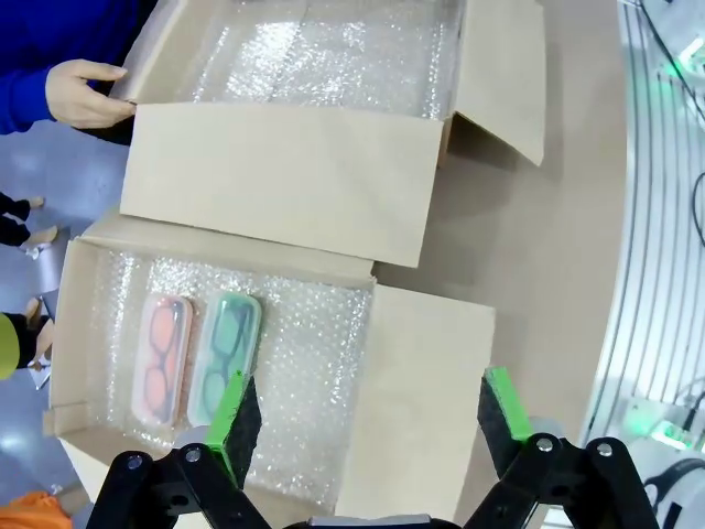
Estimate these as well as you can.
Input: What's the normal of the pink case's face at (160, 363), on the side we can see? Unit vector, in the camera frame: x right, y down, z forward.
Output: [-0.15, -0.15, -0.98]
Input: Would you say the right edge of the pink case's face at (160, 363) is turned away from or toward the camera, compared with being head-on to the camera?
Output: Toward the camera.
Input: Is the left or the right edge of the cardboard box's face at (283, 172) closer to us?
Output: The right edge.
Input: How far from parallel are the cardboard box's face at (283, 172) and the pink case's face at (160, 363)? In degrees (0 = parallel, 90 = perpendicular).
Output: 8 degrees.
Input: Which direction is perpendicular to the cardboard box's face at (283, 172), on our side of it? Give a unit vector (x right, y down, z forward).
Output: [-0.21, -0.03, -0.98]
